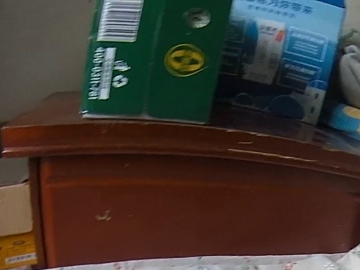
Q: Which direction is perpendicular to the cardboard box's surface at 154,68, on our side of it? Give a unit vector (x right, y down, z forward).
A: [0.13, 0.20, -0.97]
